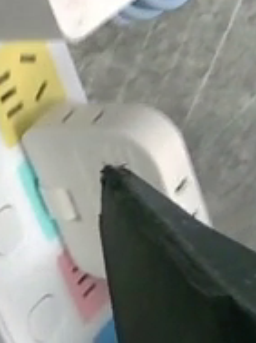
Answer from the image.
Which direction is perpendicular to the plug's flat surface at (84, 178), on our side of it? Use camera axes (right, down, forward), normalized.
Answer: [-0.49, 0.52, -0.70]
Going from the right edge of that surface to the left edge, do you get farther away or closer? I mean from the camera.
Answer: farther away
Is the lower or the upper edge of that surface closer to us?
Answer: upper
